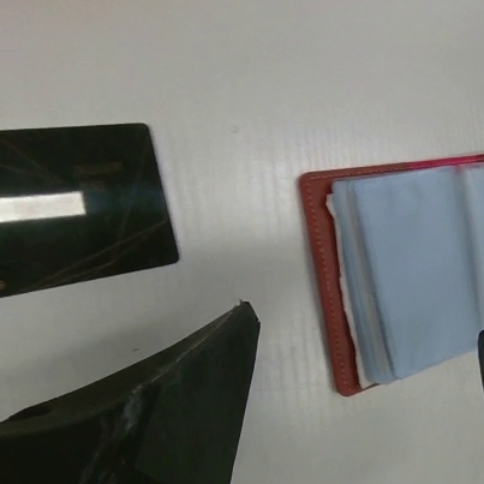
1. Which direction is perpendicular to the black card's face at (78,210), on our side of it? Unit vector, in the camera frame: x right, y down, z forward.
(0.24, -0.04, -0.97)
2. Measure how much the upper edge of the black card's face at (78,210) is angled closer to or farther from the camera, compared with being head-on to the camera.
6° farther from the camera
